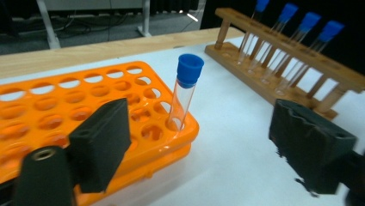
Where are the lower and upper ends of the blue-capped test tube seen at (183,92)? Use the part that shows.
(172,130) and (193,54)
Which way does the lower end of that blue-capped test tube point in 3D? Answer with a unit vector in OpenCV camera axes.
[-0.18, 0.64, 0.74]
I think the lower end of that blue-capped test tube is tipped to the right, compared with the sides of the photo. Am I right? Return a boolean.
false
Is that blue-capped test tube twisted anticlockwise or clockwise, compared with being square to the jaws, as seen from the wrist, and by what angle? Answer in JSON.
{"direction": "clockwise", "degrees": 12}
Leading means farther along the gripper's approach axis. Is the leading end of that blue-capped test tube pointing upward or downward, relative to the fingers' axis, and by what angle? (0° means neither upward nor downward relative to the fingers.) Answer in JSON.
{"direction": "down", "degrees": 58}
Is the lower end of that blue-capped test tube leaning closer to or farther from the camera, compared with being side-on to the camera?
farther
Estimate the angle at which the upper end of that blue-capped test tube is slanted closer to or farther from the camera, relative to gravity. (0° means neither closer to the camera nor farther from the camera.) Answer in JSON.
{"direction": "closer", "degrees": 5}
